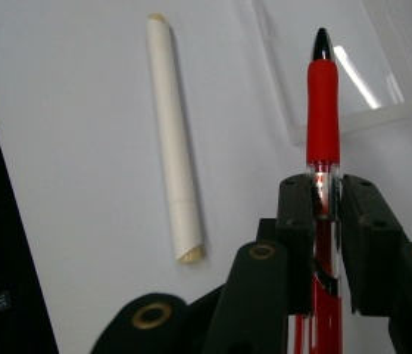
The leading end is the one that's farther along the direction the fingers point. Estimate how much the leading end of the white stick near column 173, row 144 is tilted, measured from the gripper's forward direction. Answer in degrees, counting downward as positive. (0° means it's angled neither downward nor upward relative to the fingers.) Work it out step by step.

Ends: upper column 155, row 13; lower column 190, row 262
Axis, lower to upper (right, down, forward): (-0.15, -0.92, 0.36)
Fingers: (0.24, -0.31, 0.92)
Result: -53

